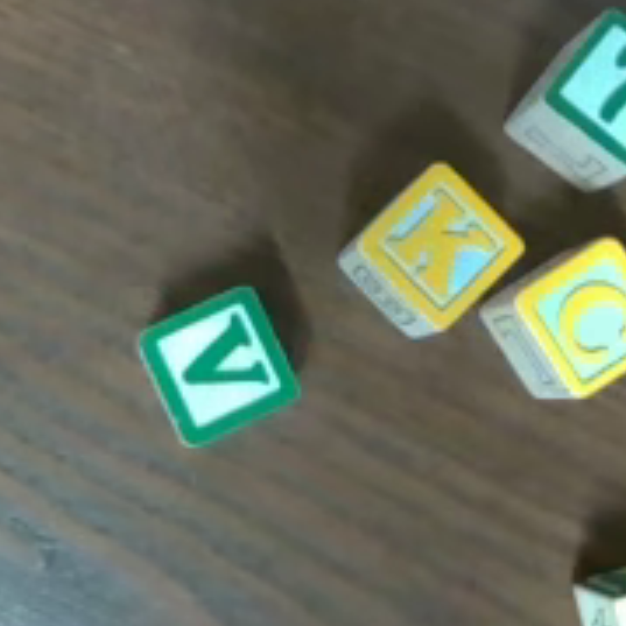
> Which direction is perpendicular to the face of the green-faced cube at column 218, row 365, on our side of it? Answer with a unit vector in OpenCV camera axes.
[0.14, -0.08, -0.99]
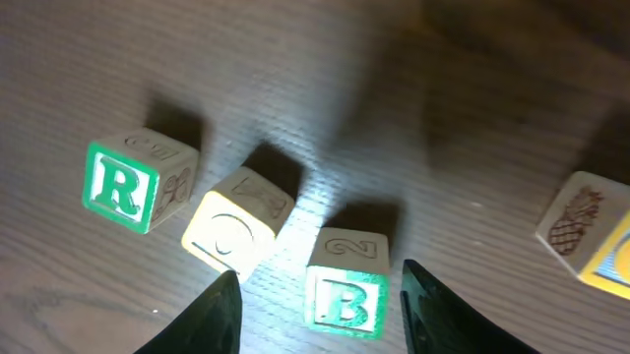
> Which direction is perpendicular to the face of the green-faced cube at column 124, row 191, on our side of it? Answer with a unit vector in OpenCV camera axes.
[-0.15, 0.29, -0.94]
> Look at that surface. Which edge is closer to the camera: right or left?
Right
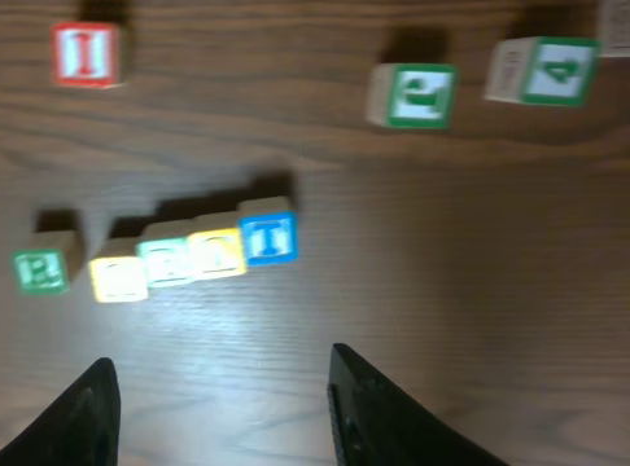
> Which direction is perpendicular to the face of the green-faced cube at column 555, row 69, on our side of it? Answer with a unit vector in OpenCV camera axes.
[0.15, 0.36, -0.92]
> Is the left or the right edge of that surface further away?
Right
